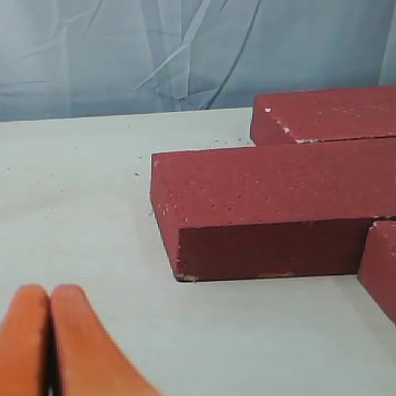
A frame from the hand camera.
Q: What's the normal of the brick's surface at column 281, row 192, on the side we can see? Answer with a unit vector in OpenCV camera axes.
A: x=0.07, y=-0.86, z=-0.51
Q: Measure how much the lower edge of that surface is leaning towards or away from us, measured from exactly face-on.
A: Towards us by 60°.
